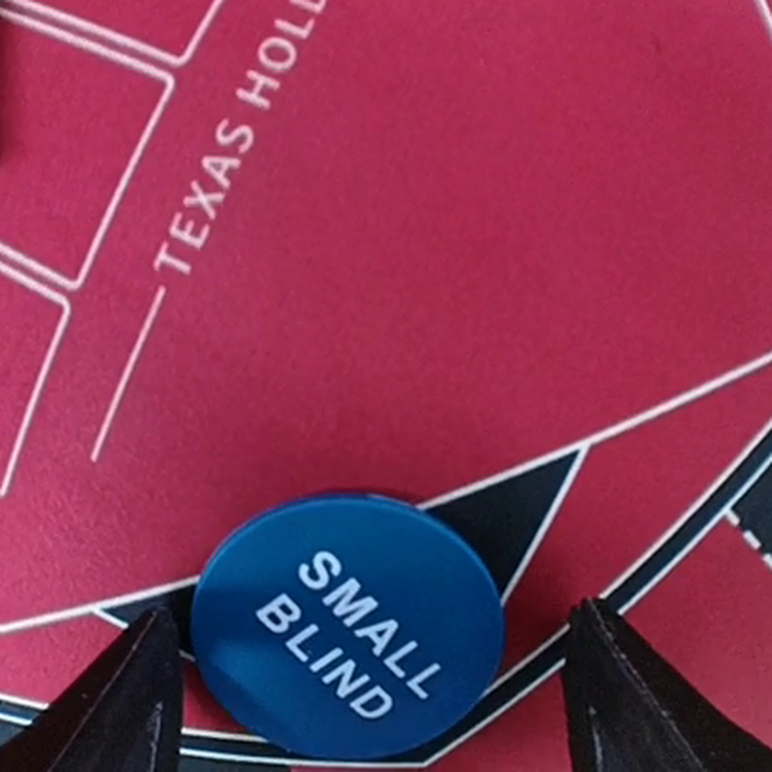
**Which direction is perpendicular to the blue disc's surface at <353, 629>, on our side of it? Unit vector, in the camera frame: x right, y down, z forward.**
(0.06, 0.13, -0.99)

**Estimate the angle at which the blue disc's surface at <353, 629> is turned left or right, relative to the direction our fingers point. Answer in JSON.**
{"direction": "right", "degrees": 2}

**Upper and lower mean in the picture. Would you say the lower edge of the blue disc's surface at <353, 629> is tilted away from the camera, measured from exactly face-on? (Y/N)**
Y

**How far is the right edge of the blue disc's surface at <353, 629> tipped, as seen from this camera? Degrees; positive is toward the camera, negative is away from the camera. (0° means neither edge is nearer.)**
-1

